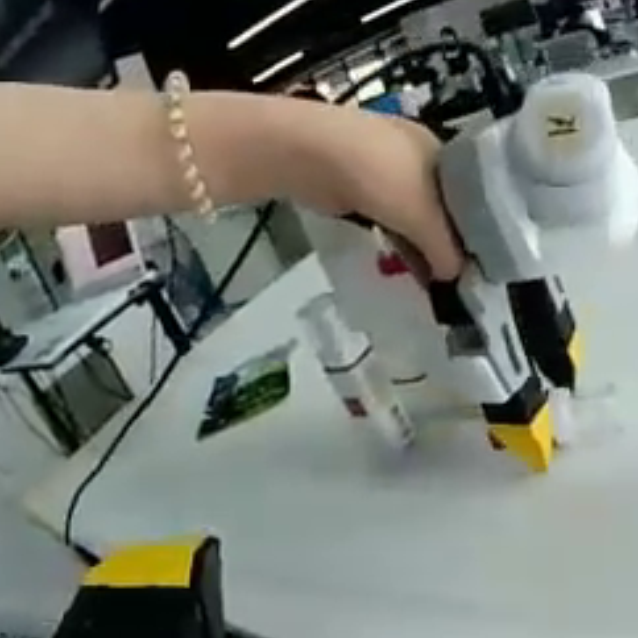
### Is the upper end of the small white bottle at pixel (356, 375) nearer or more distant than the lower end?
Nearer.

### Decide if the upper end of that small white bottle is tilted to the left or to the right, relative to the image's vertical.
Left.

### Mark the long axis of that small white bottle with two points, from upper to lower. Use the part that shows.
(310, 301) and (404, 447)

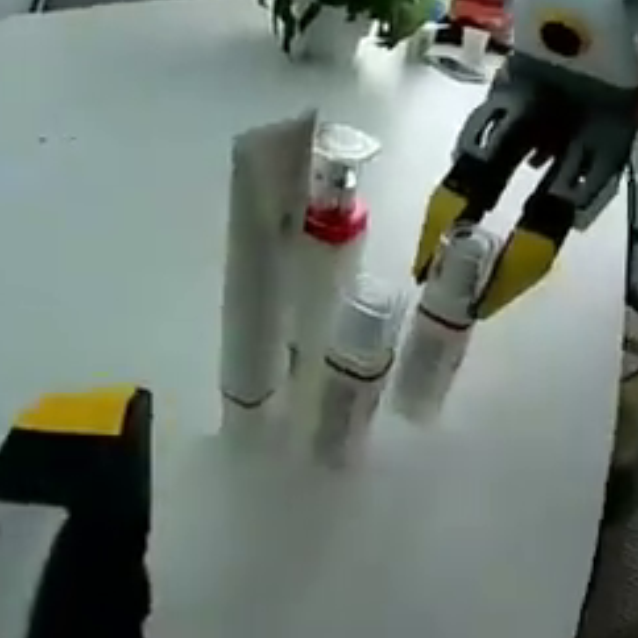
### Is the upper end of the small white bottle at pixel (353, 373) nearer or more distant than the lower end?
Nearer.

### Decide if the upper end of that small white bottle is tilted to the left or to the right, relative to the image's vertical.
Right.

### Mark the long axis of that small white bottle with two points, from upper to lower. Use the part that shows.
(380, 282) and (326, 464)

